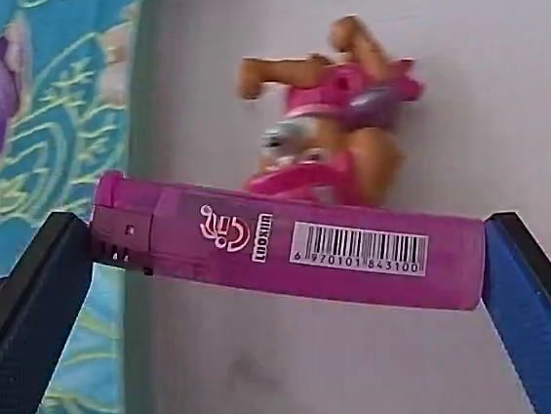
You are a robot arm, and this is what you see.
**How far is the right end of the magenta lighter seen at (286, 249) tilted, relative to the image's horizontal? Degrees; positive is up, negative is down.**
-8

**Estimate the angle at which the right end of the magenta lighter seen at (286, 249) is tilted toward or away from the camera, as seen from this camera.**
4° toward the camera

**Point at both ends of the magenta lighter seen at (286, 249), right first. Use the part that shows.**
(484, 269) and (90, 216)

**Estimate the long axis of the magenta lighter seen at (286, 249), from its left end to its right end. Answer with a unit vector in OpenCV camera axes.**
(0.99, 0.13, -0.09)

